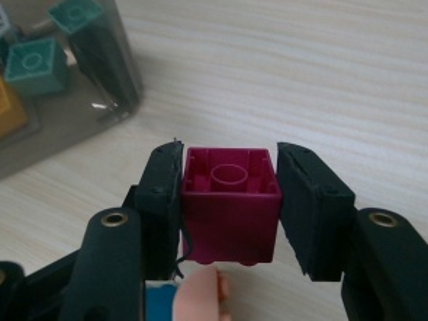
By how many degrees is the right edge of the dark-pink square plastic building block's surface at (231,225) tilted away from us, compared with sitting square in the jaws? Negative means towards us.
-1
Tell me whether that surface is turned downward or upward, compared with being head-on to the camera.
down
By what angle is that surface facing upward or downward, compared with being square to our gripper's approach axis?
down by 4 deg
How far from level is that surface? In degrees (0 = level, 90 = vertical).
47 deg
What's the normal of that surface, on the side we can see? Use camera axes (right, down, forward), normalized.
x=0.02, y=0.41, z=-0.91
